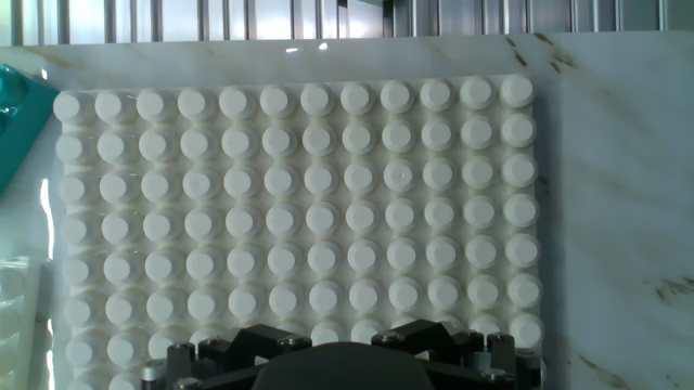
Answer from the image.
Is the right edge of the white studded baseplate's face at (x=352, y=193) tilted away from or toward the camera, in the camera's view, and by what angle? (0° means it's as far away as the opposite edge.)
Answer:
Away from the camera by 1 degree.
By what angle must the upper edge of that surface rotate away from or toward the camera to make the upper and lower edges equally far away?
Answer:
Turn it away from the camera by 1 degree.
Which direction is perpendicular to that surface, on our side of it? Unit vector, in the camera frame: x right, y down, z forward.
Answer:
x=0.01, y=0.02, z=-1.00
